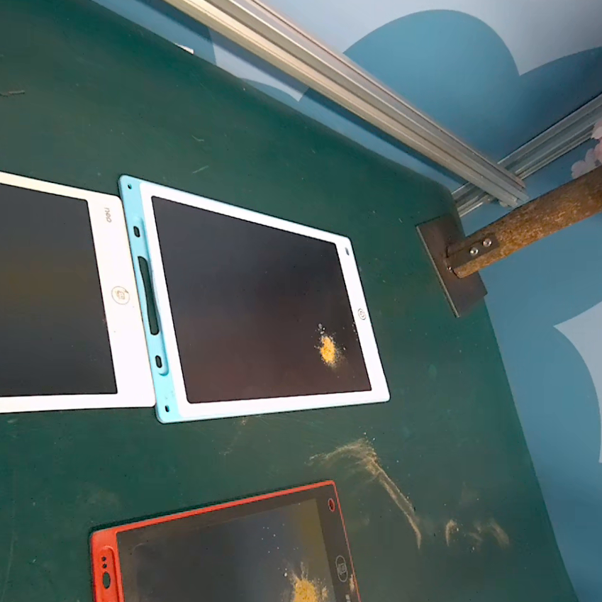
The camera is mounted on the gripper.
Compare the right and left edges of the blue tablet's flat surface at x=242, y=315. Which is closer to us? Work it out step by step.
Normal (right, down, forward): [0.67, -0.37, -0.65]
Result: left
